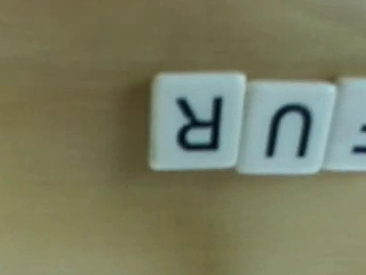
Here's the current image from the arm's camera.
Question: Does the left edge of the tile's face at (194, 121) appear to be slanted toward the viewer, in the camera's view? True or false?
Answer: True.

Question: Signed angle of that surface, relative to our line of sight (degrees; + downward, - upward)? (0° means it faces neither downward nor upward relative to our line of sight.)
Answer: 19

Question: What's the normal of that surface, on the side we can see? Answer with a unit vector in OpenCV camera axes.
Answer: x=0.17, y=0.34, z=-0.92

